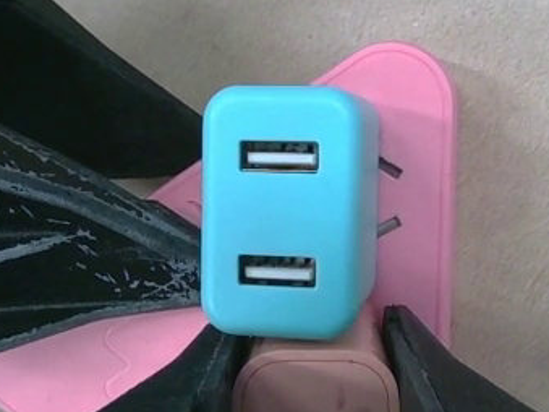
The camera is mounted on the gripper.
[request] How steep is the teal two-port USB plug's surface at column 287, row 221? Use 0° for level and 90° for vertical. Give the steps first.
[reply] Normal (right, down, forward): [-0.15, 0.06, -0.99]
Up: [-0.41, 0.10, -0.91]
Result: 15 deg.
